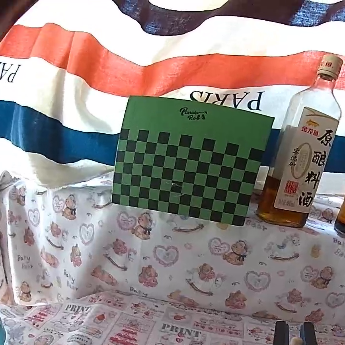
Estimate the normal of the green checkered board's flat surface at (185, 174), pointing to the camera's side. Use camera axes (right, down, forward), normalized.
(-0.28, 0.15, -0.95)
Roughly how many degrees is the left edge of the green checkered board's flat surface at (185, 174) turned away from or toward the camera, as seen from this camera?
Away by 13 degrees.
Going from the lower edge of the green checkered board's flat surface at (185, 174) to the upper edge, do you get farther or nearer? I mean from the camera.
Nearer.
